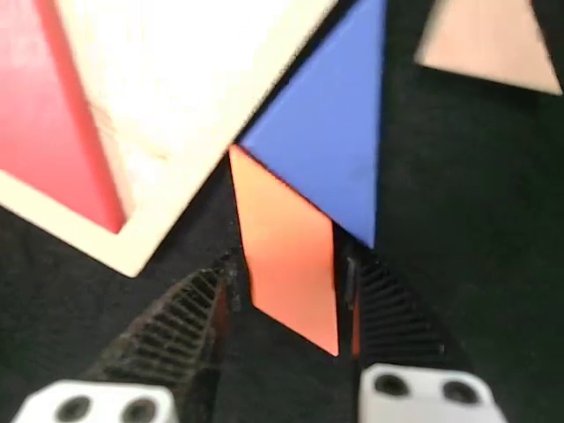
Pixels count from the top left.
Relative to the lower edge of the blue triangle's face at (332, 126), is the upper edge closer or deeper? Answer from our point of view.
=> closer
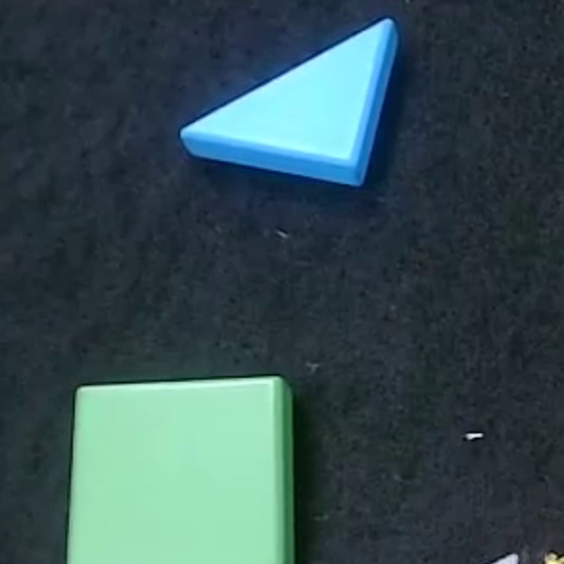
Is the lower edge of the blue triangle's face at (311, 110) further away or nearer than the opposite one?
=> nearer
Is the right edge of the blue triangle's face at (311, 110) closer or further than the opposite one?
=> closer
